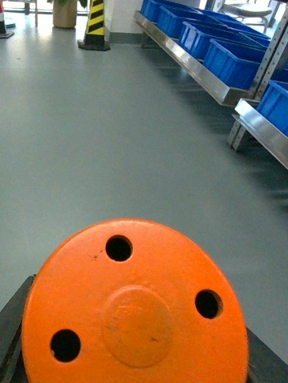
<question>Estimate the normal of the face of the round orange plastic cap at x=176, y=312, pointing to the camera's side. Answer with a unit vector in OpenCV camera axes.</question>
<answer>[0.27, -0.26, -0.93]</answer>
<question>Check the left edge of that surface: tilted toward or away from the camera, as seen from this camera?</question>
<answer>Toward</answer>
